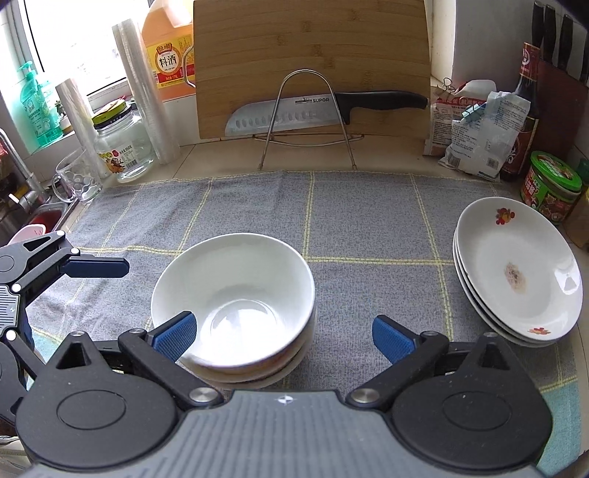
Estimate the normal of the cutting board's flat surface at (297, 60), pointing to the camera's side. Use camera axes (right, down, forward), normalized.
(-0.13, 0.43, -0.89)

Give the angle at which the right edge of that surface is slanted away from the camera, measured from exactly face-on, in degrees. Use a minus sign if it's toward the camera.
-7

